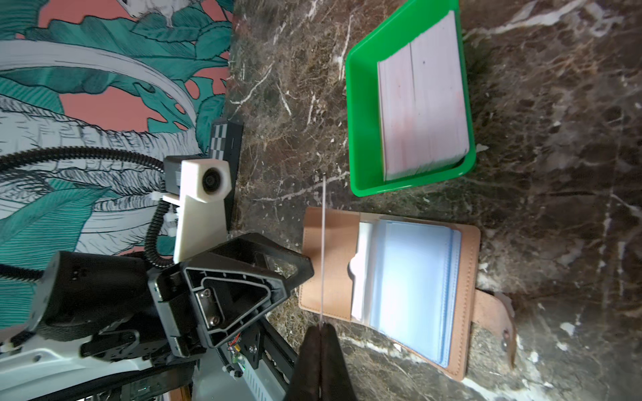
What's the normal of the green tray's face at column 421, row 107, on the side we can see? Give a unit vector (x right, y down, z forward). [-0.74, -0.08, -0.67]
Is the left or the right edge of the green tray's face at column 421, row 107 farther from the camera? the left edge
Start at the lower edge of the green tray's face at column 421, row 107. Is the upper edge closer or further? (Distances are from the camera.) further
